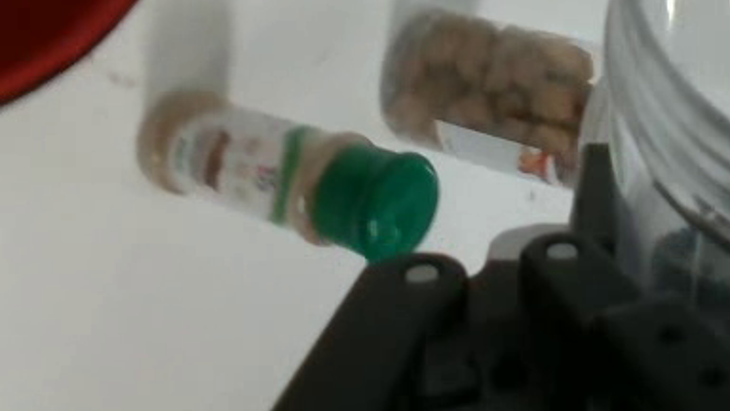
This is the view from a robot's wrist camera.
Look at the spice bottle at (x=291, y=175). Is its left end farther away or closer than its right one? Farther away.
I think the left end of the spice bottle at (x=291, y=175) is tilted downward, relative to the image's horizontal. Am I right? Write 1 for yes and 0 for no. 0
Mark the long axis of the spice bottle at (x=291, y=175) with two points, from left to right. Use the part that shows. (x=142, y=125) and (x=430, y=222)
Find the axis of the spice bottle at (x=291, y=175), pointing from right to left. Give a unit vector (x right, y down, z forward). x=-0.76, y=-0.27, z=0.59
